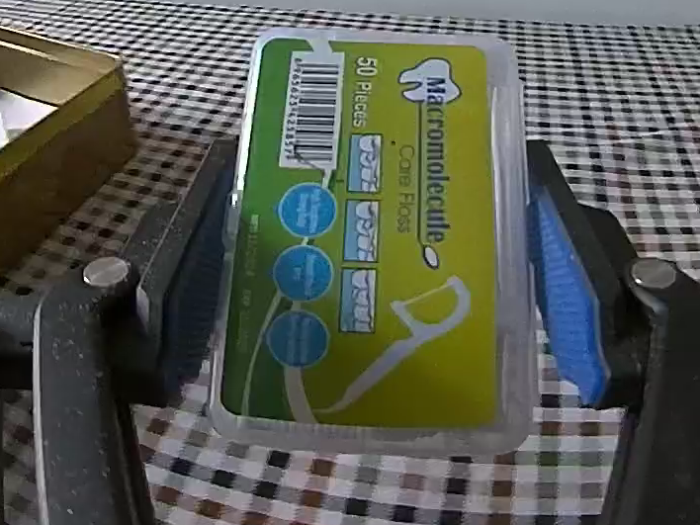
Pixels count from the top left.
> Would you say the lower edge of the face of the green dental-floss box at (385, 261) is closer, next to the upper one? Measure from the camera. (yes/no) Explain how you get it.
Normal (right, down, forward): x=-0.03, y=-0.18, z=-0.98
Result: Yes
